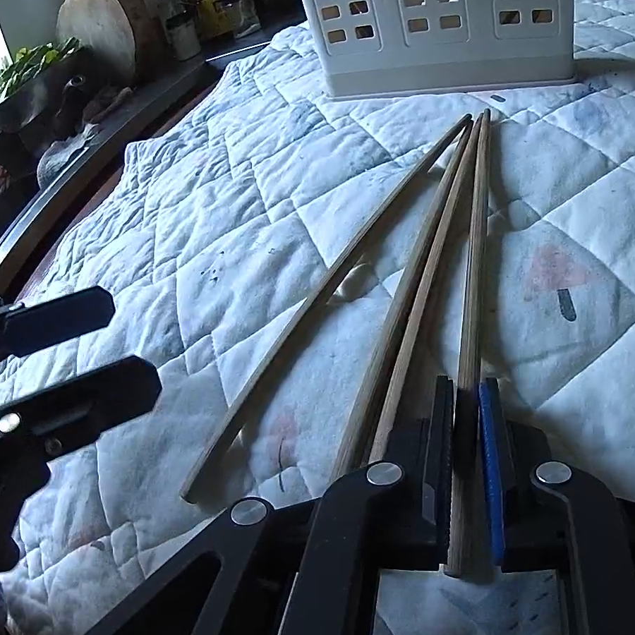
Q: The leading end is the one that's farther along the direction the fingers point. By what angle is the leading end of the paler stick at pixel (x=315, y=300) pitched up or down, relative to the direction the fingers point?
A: up by 38°
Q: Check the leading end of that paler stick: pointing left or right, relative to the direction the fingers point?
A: right
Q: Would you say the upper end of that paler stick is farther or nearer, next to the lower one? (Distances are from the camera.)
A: farther
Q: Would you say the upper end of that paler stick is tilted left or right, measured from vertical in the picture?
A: right
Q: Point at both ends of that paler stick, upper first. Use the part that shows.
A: (x=467, y=112) and (x=185, y=499)
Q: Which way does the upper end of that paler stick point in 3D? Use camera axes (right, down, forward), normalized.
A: x=0.55, y=-0.76, z=0.34
